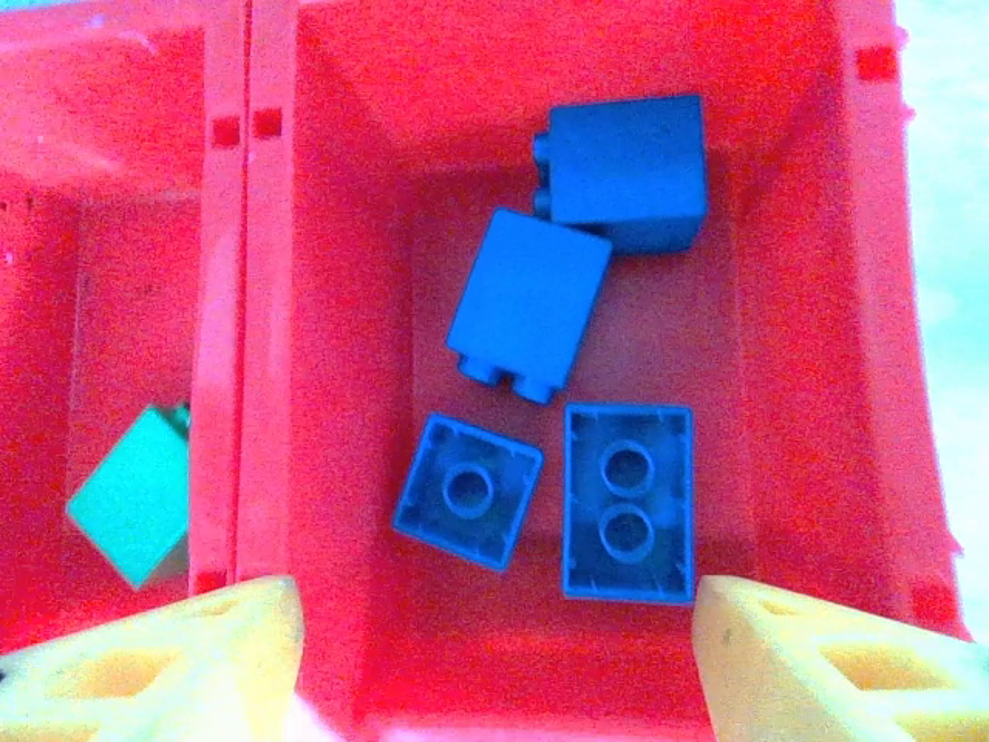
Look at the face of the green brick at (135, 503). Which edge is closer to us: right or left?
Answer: right
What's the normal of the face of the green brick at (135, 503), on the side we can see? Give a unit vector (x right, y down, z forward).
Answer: [-0.16, -0.12, -0.98]
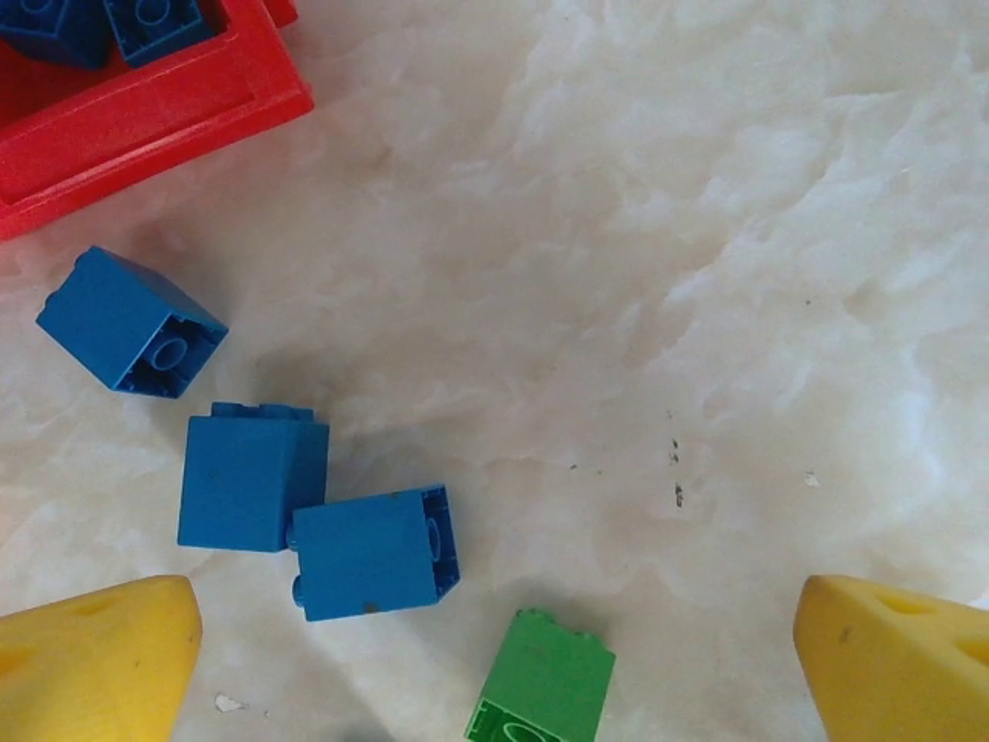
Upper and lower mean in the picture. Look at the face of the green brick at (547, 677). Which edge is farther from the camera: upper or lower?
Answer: upper
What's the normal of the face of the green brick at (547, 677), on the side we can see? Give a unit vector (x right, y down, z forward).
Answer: [0.13, -0.77, -0.62]
